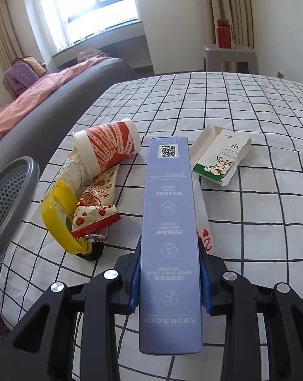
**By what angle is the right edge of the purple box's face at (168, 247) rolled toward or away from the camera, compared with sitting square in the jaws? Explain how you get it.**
Normal (right, down, forward): [-0.13, -0.56, -0.82]
Line between the fingertips: [0.99, 0.00, -0.10]
Result: toward the camera by 2 degrees

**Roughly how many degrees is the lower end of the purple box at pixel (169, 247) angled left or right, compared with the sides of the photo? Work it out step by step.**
Ends: lower (172, 354); upper (167, 137)
Result: right by 1 degree

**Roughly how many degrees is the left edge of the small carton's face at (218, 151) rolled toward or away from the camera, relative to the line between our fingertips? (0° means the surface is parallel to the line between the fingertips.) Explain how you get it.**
Normal (right, down, forward): [-0.32, -0.53, -0.79]
Line between the fingertips: [0.99, 0.00, -0.10]
Result: away from the camera by 14 degrees

